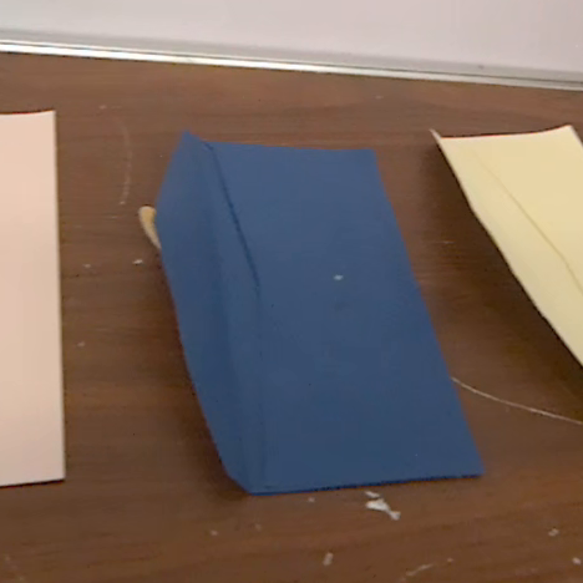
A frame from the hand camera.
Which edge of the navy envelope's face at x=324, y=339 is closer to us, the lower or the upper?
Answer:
Lower
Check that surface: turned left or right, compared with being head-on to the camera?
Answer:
Right
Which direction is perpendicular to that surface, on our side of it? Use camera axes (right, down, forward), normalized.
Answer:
[0.21, -0.65, -0.73]
